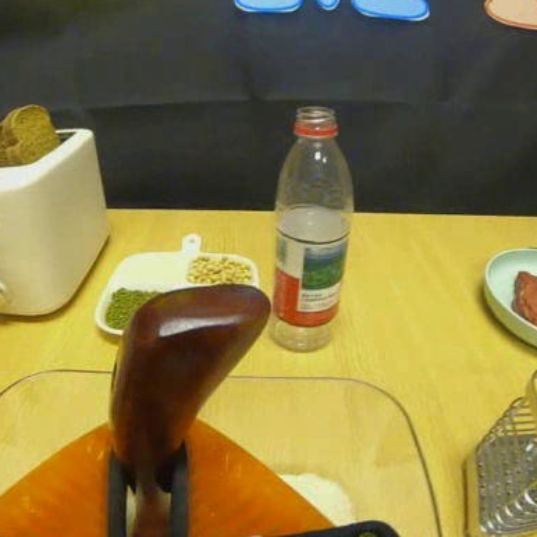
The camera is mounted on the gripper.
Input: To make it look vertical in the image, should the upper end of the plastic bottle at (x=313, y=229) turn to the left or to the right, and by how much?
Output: Turn it 4° to the left
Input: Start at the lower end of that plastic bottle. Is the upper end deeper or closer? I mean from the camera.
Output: Closer
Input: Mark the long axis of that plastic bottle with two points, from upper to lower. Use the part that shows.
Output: (x=317, y=107) and (x=298, y=350)
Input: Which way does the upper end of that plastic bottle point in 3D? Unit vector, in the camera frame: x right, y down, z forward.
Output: x=0.05, y=-0.92, z=-0.40
